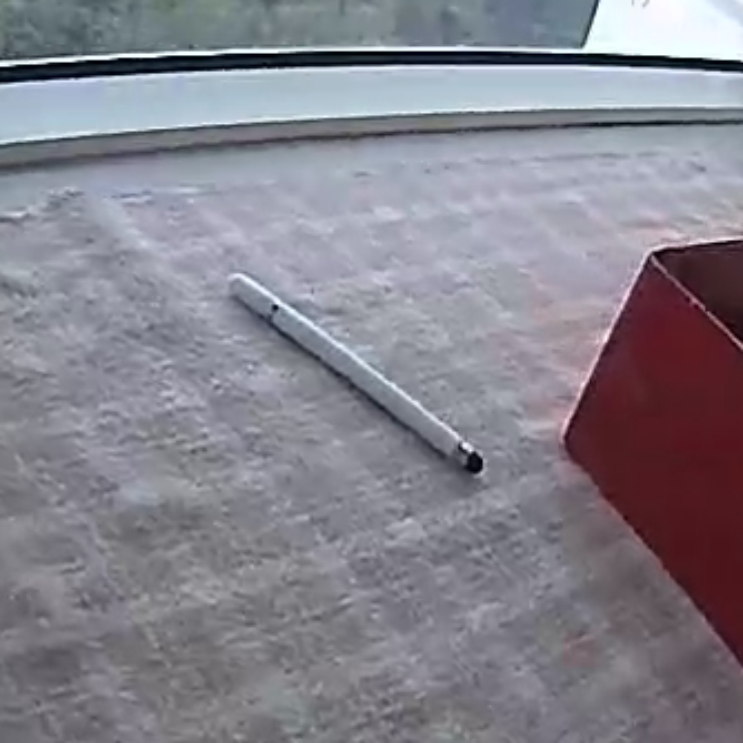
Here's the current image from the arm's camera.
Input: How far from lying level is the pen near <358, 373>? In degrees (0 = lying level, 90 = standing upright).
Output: 1 deg
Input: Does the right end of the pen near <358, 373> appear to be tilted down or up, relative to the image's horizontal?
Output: down
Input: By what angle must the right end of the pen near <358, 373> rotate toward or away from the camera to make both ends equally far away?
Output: turn it 18 deg away from the camera
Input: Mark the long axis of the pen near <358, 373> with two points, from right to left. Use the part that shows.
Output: <481, 472> and <231, 277>
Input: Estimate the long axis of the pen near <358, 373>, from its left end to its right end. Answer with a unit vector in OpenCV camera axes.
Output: x=0.77, y=0.56, z=-0.30
